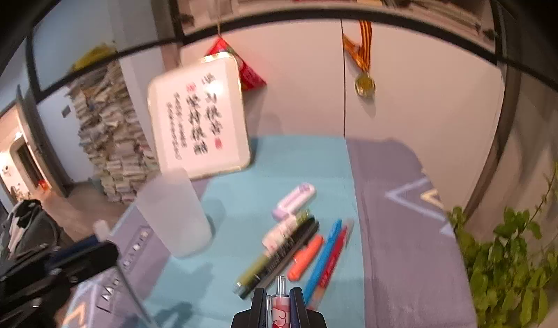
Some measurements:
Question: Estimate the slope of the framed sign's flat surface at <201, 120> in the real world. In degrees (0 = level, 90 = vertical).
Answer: 64 degrees

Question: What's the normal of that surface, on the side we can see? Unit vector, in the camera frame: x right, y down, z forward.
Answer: x=0.03, y=0.08, z=-1.00

